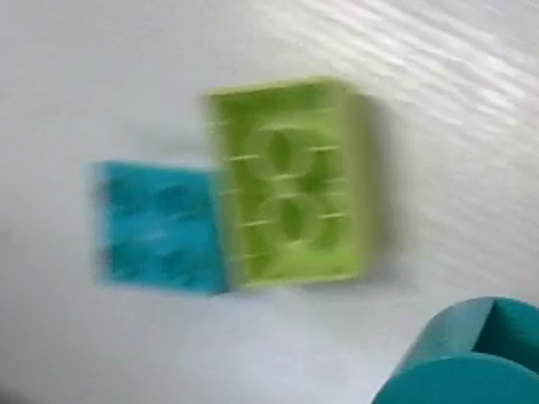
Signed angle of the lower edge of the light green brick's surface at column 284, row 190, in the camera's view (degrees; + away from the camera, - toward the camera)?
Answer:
-1
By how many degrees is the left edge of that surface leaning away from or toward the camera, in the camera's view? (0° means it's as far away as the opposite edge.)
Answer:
Away by 20 degrees
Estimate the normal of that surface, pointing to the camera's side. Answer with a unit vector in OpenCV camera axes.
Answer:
[-0.36, 0.00, -0.93]
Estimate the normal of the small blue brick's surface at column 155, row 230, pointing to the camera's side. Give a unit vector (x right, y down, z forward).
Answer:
[-0.44, 0.04, -0.90]
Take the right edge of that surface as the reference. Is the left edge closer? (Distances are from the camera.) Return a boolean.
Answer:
False
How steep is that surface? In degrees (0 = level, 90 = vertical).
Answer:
1 degree
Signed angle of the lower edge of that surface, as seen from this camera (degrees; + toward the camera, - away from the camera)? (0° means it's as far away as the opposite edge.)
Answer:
-6
